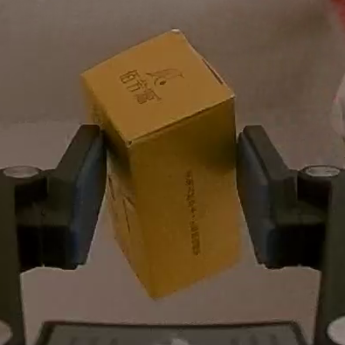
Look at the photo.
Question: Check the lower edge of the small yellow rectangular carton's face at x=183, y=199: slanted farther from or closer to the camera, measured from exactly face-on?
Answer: Farther

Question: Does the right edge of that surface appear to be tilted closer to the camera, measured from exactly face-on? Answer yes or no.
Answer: No

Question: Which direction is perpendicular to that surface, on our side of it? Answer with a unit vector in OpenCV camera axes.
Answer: x=0.35, y=0.67, z=-0.65

